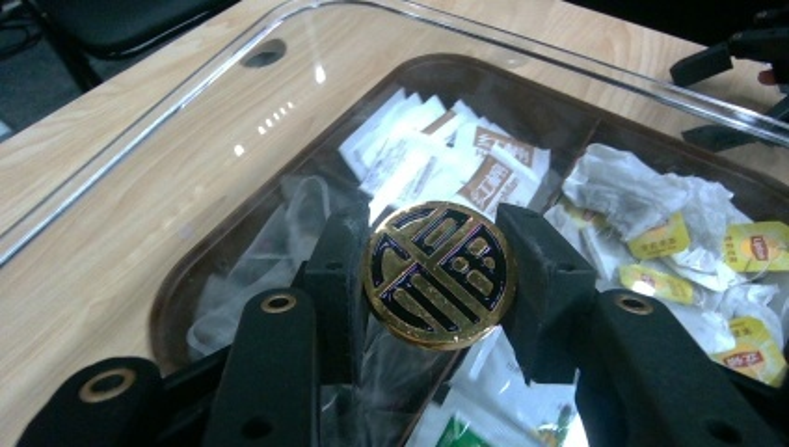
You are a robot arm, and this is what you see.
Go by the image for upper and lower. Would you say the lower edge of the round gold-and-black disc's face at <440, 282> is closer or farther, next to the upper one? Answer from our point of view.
closer
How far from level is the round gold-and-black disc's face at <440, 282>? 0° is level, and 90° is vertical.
5 degrees
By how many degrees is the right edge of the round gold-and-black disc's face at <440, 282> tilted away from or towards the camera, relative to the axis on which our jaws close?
4 degrees towards
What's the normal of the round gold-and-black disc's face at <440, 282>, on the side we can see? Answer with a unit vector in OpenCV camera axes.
x=-0.08, y=-0.49, z=-0.87
